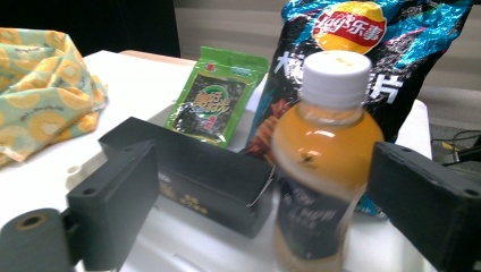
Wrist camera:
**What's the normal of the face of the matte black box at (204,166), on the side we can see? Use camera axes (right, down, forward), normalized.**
[-0.08, -0.75, -0.66]

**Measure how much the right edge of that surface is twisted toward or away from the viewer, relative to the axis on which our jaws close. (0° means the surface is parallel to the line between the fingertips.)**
5° toward the viewer.

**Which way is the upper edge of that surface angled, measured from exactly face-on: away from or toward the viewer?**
Away from the viewer.

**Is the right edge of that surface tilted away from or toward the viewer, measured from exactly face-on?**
Toward the viewer.

